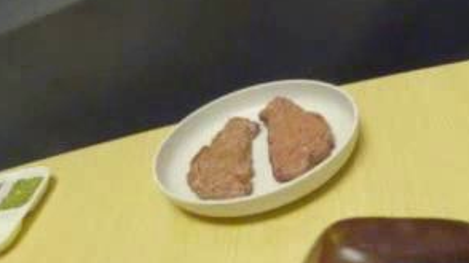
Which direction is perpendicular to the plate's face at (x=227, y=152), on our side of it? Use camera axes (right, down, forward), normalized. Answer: x=-0.39, y=-0.77, z=-0.51
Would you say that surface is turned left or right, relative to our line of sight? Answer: Left.
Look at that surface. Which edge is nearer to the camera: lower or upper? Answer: Lower.
